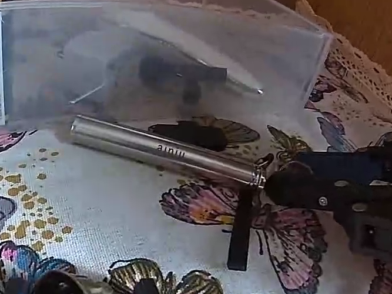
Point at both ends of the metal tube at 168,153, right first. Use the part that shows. 264,182 and 70,127
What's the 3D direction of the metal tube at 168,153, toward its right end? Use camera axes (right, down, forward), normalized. (0.96, 0.27, 0.10)
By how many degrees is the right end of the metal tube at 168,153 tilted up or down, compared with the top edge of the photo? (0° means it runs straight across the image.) down by 16 degrees
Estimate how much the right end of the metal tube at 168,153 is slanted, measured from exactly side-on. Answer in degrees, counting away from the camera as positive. 2
